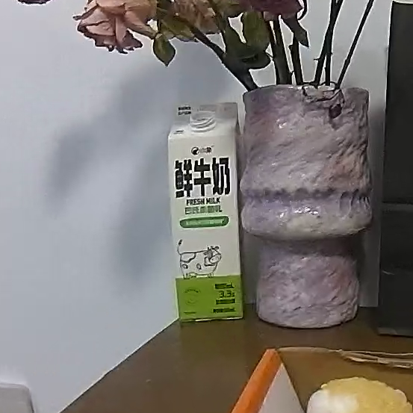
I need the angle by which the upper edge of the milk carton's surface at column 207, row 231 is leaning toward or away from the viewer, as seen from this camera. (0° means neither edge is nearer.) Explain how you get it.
Normal (right, down, forward): (-0.16, 0.08, -0.98)
Result: toward by 7 deg

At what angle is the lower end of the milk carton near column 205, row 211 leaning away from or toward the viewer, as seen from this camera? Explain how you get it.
Ends: lower column 212, row 320; upper column 202, row 104
Axis, upper to lower (right, down, forward): (0.06, 1.00, 0.07)
Result: away by 5 deg

